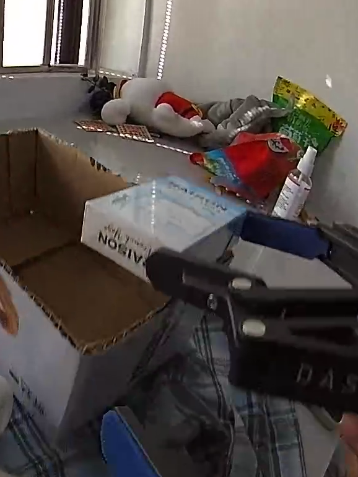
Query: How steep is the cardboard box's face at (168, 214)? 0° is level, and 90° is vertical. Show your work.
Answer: Normal (right, down, forward): (0.27, -0.85, -0.45)
Up: (0.33, -0.82, -0.48)
Result: 4°.
